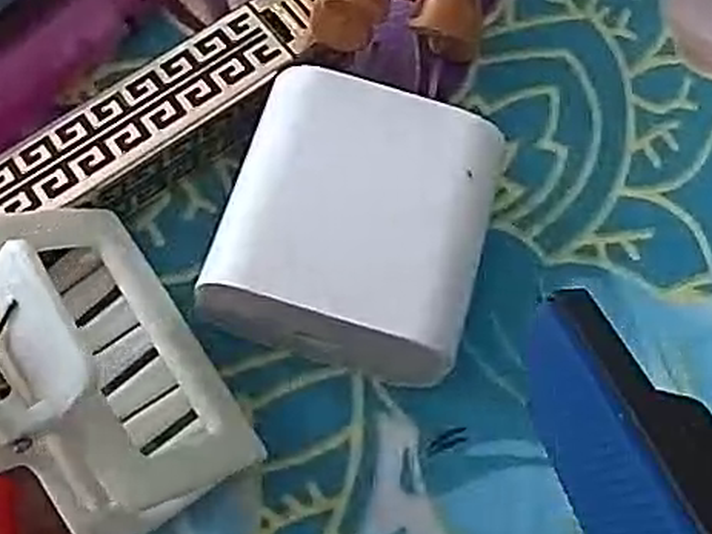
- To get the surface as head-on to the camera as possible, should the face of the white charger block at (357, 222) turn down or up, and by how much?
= Turn it down by 21°.
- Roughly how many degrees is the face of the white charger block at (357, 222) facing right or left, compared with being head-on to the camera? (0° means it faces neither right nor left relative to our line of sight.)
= Right by 6°.
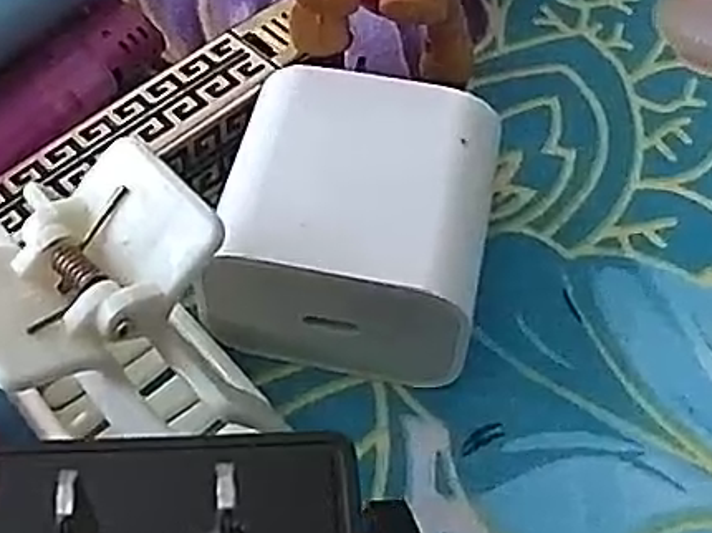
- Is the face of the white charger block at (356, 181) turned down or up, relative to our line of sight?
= Up.
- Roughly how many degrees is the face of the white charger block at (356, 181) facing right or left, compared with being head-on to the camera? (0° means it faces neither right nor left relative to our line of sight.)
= 0°.
